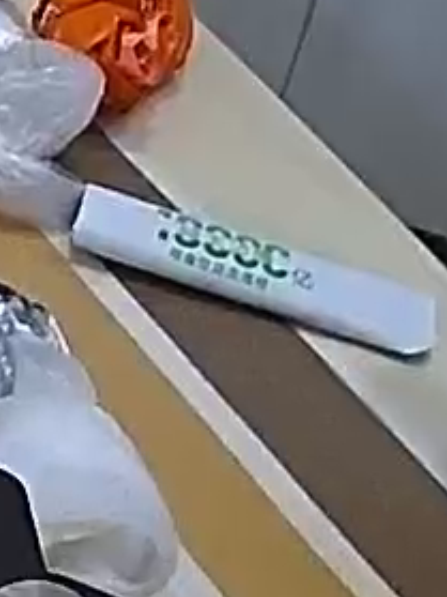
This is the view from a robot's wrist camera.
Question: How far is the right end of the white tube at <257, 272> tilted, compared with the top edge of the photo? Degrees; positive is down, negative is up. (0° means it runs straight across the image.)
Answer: 18

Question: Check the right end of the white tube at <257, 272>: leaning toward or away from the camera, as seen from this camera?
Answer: Away from the camera

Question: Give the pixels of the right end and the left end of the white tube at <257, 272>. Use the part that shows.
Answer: <437, 331> and <76, 213>

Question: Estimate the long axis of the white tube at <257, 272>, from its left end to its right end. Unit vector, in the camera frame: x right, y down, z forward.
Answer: x=0.94, y=0.31, z=0.16

